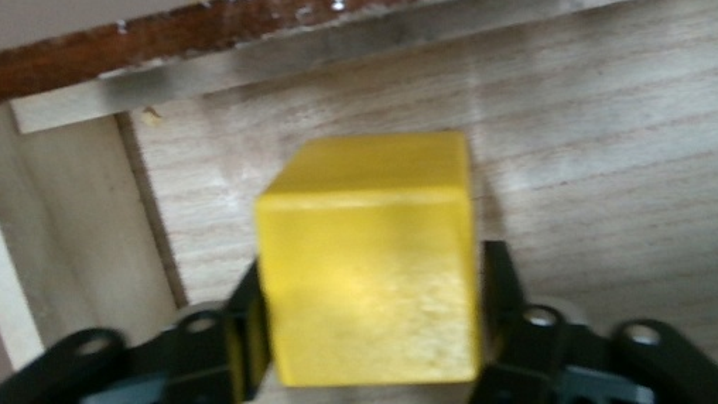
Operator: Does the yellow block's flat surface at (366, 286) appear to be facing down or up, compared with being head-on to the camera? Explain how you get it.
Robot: Normal (right, down, forward): x=-0.17, y=0.32, z=-0.93
Result: Down.
